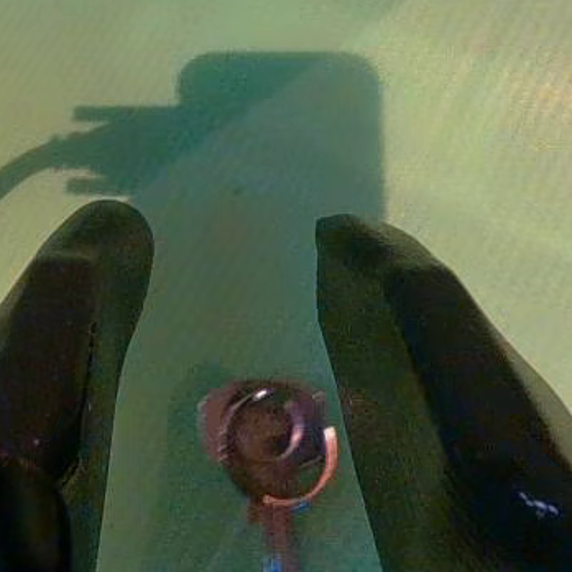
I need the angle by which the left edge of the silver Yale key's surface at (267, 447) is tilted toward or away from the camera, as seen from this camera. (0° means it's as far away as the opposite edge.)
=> 2° away
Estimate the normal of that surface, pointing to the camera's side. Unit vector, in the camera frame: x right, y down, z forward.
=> (0.00, -0.17, -0.99)
